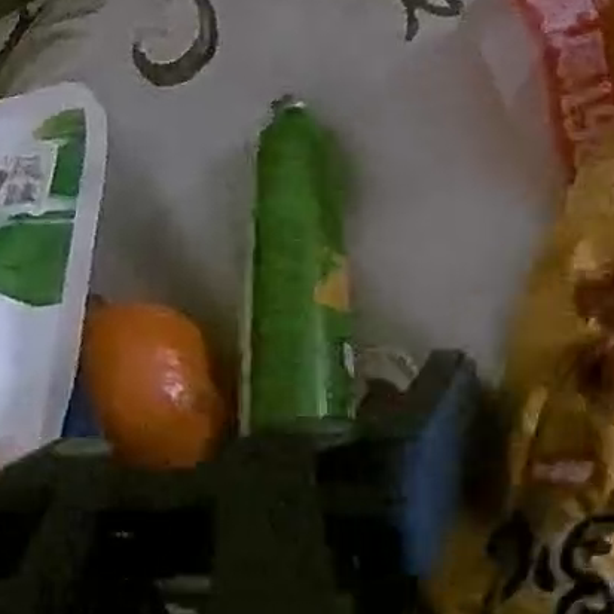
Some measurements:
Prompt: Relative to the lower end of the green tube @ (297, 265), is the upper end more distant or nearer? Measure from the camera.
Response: More distant.

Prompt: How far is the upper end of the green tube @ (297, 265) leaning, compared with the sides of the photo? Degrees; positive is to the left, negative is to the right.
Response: 1

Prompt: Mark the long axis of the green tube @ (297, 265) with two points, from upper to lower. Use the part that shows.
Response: (296, 97) and (303, 433)

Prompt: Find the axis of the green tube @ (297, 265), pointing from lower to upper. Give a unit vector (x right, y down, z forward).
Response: (-0.02, -0.85, 0.52)

